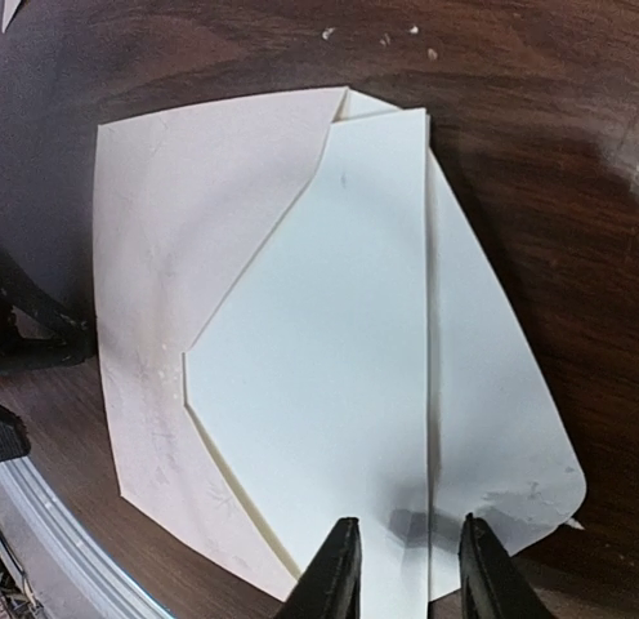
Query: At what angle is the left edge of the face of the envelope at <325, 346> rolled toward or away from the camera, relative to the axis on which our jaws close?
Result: 24 degrees away
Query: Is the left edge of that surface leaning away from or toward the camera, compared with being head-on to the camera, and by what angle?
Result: 35 degrees away
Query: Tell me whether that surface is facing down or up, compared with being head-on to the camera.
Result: down
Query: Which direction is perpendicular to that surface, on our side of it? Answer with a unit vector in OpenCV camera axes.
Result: x=-0.57, y=0.17, z=-0.80
